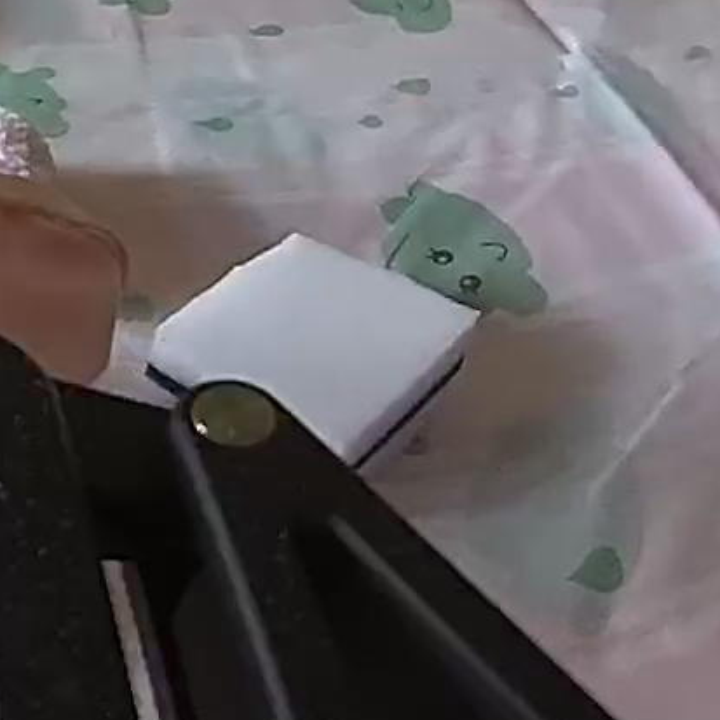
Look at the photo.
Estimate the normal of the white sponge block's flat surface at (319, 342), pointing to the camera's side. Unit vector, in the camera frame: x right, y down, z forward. (0.12, -0.70, -0.70)
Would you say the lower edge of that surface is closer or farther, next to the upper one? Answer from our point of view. closer
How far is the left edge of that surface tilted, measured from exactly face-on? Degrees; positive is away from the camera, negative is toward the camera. -8
